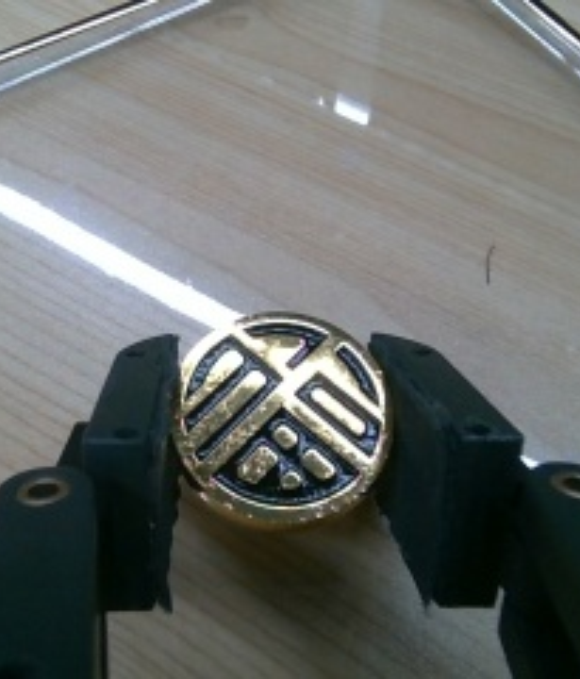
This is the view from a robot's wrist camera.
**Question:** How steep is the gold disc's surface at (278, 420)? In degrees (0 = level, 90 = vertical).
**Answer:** 1°.

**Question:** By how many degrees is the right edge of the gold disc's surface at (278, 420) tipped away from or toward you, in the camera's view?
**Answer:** Away by 4°.

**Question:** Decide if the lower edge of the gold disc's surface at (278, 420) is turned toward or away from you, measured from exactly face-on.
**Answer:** Toward.

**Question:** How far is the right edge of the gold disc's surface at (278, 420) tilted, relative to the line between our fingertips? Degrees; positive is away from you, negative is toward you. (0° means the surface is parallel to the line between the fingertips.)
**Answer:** -2

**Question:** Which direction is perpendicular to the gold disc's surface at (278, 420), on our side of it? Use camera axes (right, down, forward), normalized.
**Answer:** (0.07, -0.47, -0.88)

